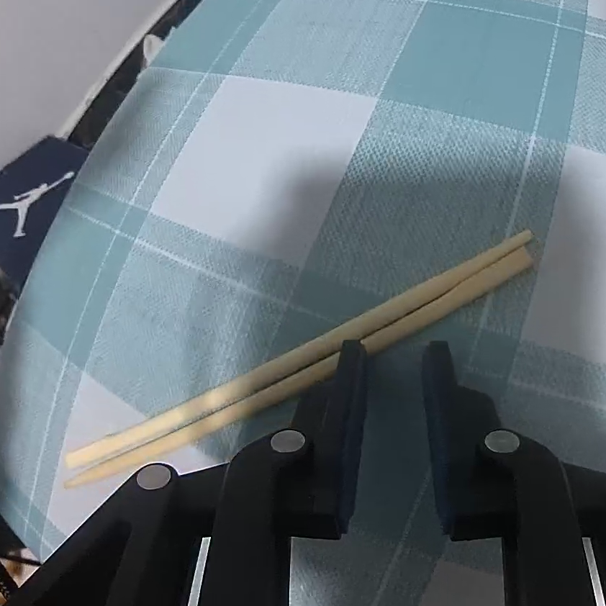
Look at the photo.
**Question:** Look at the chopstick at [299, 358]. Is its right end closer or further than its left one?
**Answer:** Closer.

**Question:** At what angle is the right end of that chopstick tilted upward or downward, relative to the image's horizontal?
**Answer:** Up by 27°.

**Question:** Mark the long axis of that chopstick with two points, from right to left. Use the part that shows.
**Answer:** [531, 233] and [66, 467]

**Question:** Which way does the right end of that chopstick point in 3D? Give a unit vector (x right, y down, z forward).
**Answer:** x=0.86, y=-0.46, z=-0.20

